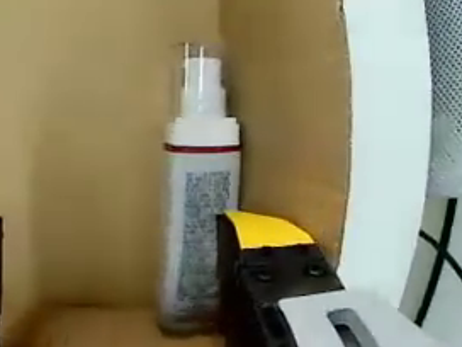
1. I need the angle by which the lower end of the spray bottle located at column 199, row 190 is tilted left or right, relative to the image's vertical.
left by 4°
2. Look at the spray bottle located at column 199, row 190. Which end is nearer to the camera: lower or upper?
the upper end
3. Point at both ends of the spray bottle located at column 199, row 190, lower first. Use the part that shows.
column 183, row 333 and column 205, row 45
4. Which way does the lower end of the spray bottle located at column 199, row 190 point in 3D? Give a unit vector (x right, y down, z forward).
x=-0.04, y=0.99, z=0.09
